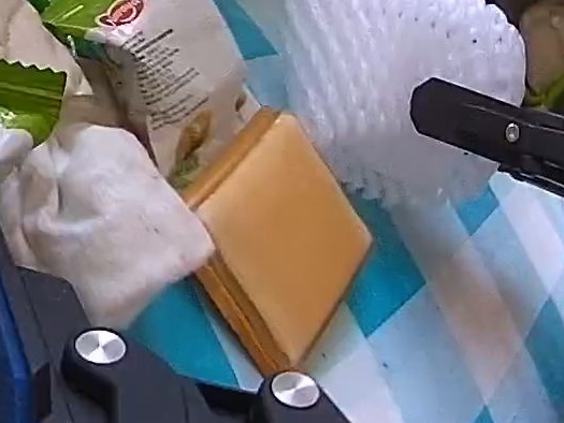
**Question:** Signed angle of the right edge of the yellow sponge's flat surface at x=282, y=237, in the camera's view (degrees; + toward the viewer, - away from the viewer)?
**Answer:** -46

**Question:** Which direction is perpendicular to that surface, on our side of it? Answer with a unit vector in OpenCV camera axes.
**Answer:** x=0.69, y=-0.28, z=-0.67

